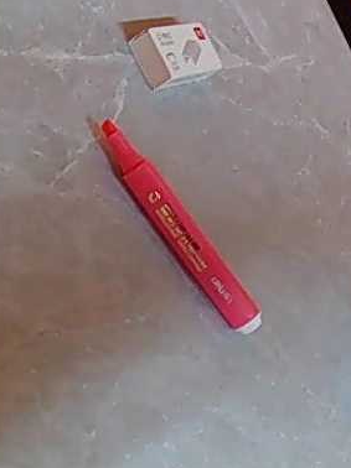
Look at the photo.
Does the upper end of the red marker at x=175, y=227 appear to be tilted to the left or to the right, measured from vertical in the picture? Left.
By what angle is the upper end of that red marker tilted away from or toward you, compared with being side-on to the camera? Toward by 8°.
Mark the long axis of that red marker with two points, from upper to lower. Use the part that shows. x=100, y=122 and x=253, y=331
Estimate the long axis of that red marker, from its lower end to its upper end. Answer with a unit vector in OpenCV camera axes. [-0.59, -0.80, -0.14]
